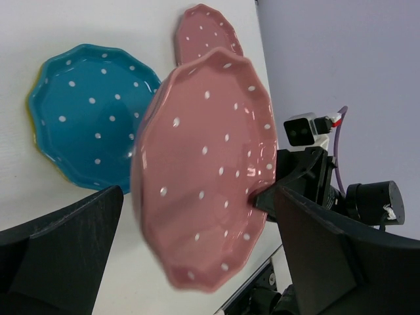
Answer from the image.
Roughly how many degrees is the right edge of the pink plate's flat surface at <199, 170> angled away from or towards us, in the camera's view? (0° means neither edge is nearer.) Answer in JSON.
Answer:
{"direction": "away", "degrees": 50}
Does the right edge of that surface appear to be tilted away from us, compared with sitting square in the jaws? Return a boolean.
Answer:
true
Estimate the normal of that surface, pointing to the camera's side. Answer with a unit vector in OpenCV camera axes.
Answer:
x=0.78, y=0.04, z=-0.62
